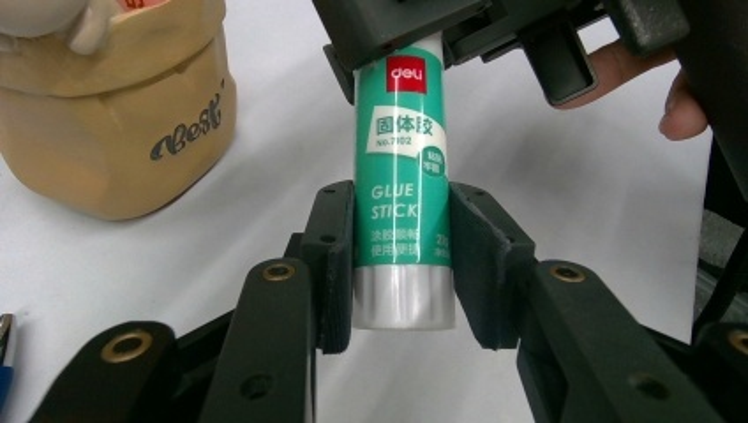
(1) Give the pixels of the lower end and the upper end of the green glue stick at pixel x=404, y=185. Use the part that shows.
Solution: x=408, y=329 and x=400, y=35
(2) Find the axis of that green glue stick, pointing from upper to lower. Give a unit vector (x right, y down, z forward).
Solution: (0.01, 0.99, -0.16)
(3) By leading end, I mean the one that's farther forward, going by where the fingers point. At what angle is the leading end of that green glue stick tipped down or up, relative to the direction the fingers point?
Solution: up by 63 degrees
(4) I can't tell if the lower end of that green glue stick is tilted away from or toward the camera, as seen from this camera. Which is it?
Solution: toward
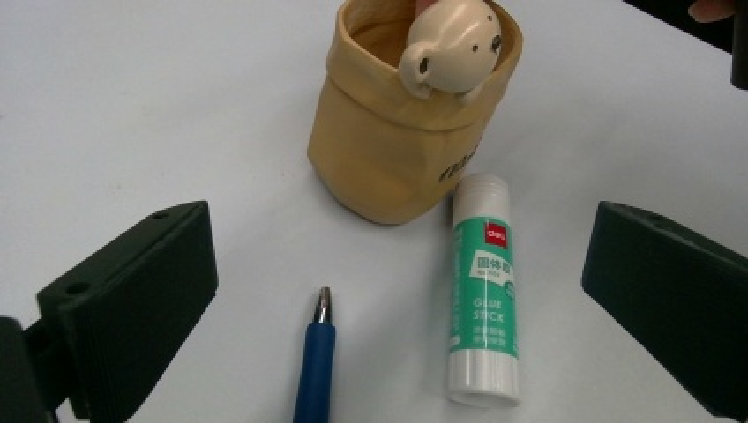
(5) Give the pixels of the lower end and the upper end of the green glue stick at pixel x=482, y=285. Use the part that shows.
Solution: x=485, y=406 and x=479, y=175
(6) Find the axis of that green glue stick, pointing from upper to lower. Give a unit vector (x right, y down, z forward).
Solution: (-0.14, 0.81, -0.57)
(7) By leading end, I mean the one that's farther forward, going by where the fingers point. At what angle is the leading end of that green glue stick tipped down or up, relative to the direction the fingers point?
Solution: up by 37 degrees
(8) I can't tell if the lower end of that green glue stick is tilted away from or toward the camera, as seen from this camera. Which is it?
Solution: toward
